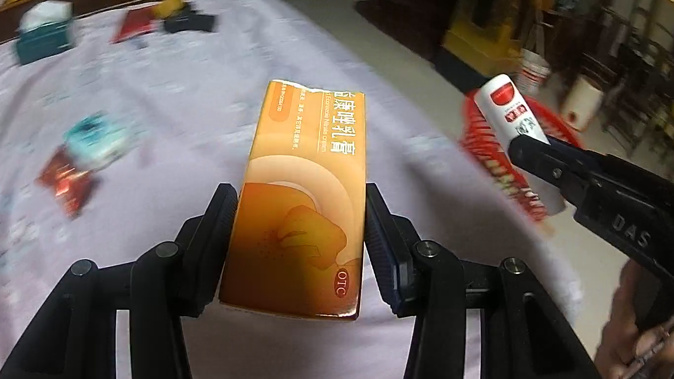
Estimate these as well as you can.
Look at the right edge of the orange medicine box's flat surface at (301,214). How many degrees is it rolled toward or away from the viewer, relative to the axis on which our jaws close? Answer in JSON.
{"direction": "away", "degrees": 1}
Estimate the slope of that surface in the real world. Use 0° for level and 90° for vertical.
13°
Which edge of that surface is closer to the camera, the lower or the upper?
the lower edge
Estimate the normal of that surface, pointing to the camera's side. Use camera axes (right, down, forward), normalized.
x=0.15, y=-0.42, z=-0.89
